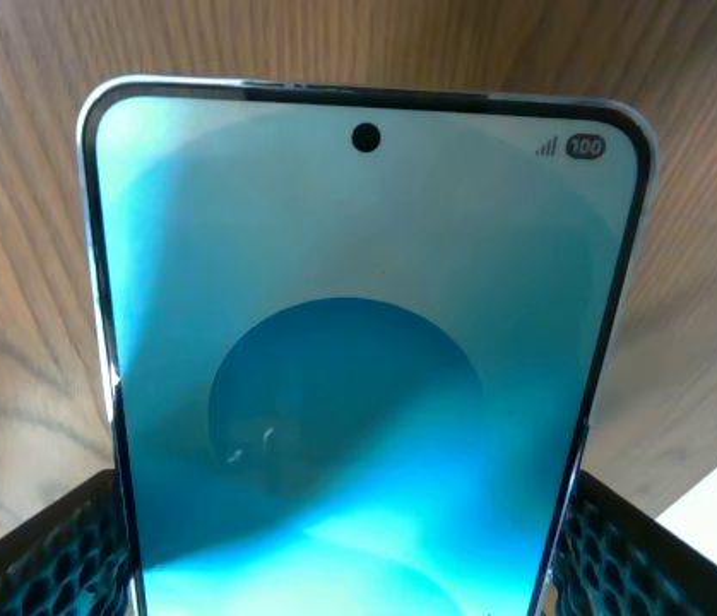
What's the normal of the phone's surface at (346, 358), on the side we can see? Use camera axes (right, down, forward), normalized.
(0.00, 0.34, -0.94)
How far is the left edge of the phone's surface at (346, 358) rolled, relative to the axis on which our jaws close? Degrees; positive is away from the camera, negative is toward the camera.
2
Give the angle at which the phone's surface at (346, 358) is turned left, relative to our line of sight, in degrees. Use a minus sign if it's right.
1
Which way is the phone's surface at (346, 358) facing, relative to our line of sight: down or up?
down
